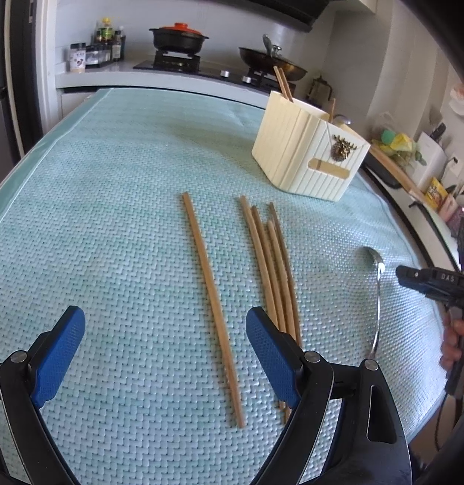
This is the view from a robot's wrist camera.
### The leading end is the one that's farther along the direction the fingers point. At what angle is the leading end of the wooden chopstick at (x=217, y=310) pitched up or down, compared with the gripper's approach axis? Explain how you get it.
Ends: upper (x=184, y=192); lower (x=241, y=427)
Axis, lower to upper (right, down, forward): [-0.30, -0.75, 0.59]
Fingers: [-0.29, -0.25, 0.92]
Result: up by 35 deg

